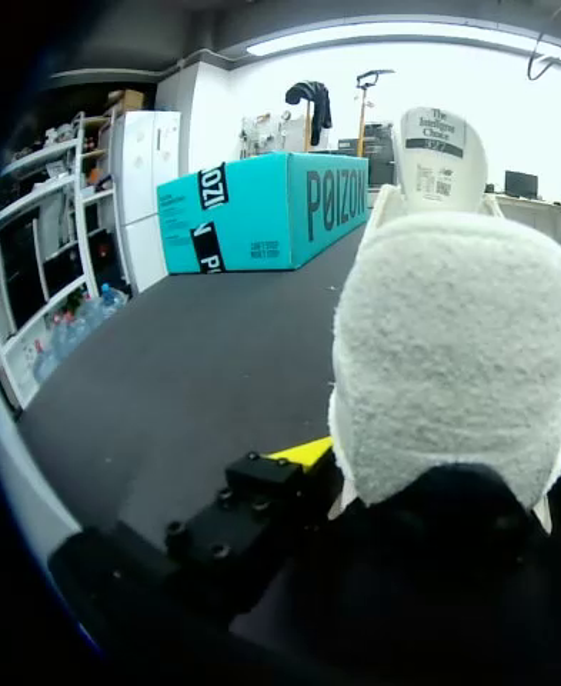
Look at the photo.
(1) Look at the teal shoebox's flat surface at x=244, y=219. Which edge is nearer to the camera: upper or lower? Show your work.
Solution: Normal (right, down, forward): (-0.43, 0.54, -0.72)
Result: Upper.
